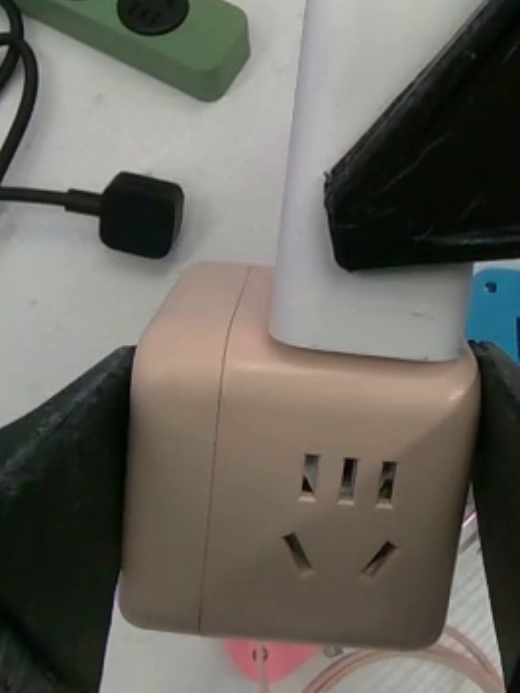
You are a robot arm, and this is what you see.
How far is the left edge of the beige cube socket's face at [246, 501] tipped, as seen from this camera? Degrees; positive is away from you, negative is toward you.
8

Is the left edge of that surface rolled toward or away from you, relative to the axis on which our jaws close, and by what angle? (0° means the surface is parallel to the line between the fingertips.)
0 degrees

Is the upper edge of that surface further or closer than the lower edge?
Closer

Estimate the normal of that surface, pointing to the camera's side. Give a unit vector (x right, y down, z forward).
(-0.11, 0.33, -0.94)

